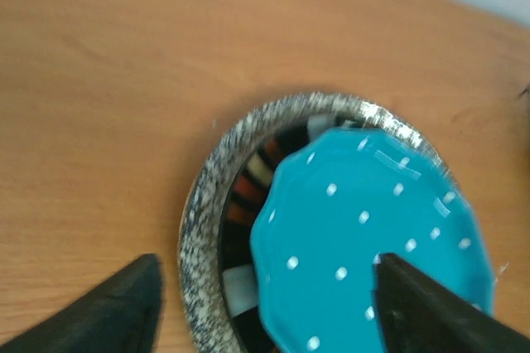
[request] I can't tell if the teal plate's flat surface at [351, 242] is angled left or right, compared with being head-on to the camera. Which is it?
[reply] right
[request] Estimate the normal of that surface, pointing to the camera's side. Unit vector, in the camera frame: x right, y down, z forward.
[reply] x=0.34, y=-0.26, z=-0.90
